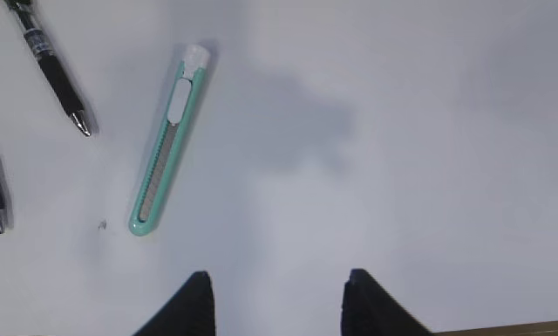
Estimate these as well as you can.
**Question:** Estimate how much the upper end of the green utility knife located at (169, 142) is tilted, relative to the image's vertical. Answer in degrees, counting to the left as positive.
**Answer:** -18

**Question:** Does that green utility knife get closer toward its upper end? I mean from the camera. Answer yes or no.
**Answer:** yes

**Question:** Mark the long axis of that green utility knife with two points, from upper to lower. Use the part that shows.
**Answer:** (200, 46) and (138, 235)

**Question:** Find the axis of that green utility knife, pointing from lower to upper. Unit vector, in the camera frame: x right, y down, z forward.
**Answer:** x=0.35, y=-0.93, z=-0.11

